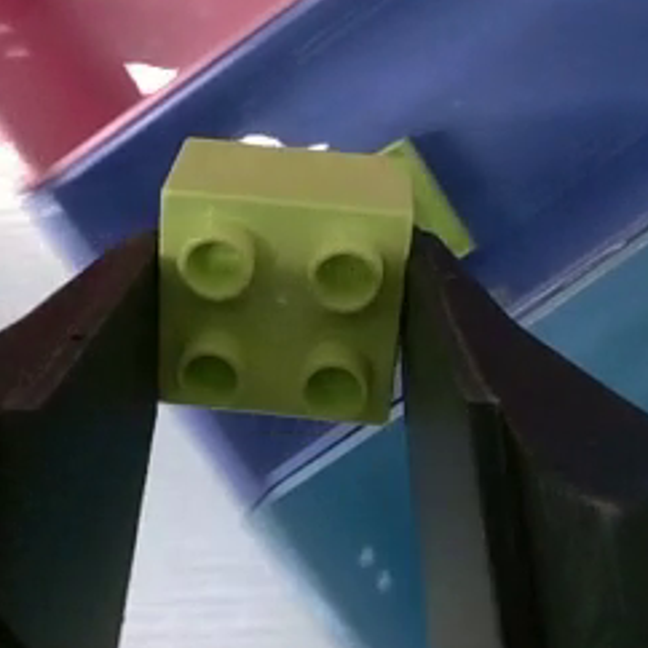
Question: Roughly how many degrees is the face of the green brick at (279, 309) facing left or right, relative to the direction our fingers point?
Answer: left by 5°

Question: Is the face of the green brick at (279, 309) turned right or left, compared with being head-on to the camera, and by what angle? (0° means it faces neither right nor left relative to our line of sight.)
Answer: left by 8°

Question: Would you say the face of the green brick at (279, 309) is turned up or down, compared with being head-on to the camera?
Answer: down

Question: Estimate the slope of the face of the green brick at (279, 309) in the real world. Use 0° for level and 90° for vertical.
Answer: 16°

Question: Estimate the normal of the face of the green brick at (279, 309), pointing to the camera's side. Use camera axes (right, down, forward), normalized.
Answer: (-0.08, 0.45, -0.89)

